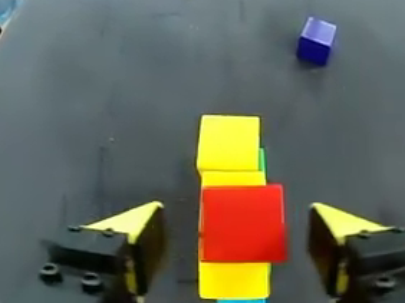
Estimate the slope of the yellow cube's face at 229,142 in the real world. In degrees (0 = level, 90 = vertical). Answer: 2°
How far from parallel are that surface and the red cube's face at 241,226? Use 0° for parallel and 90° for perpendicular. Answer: 10°
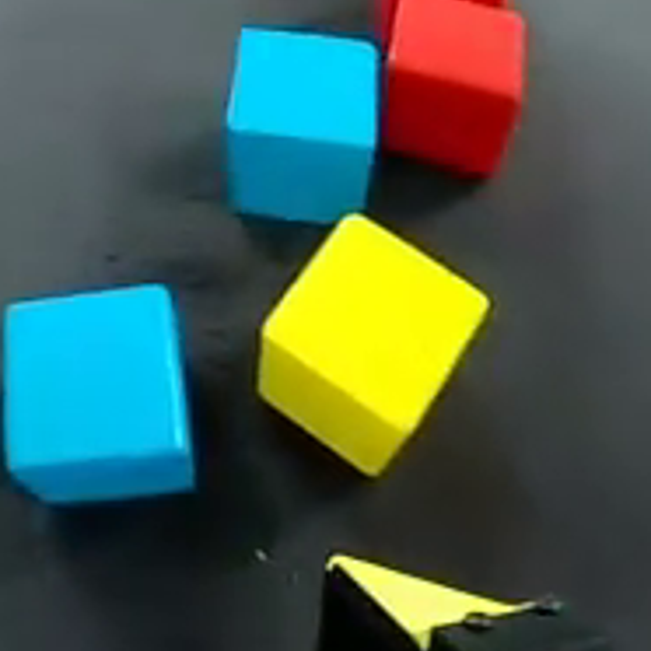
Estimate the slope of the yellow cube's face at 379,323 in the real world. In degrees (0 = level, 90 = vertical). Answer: 1°
